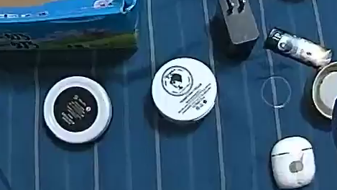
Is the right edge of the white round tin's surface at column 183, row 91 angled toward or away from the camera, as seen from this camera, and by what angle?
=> 0 degrees
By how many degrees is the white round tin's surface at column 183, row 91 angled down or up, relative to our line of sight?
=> 12 degrees up
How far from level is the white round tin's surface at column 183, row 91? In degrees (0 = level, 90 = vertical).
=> 1 degree
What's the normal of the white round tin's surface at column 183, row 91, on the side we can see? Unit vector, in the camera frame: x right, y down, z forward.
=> x=-0.03, y=-0.20, z=-0.98
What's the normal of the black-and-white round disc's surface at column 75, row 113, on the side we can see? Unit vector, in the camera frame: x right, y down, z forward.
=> x=-0.06, y=-0.17, z=-0.98
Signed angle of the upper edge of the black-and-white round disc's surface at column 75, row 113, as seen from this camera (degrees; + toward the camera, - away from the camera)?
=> -8
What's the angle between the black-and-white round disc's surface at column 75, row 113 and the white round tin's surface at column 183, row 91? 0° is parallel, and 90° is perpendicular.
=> 2 degrees
